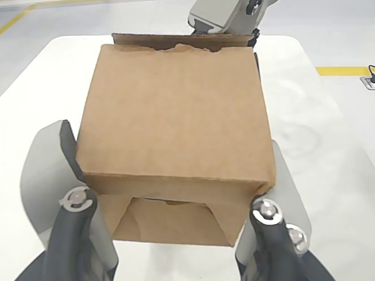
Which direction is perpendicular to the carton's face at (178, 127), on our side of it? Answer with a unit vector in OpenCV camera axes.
(0.04, -0.48, -0.88)
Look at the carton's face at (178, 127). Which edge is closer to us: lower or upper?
lower
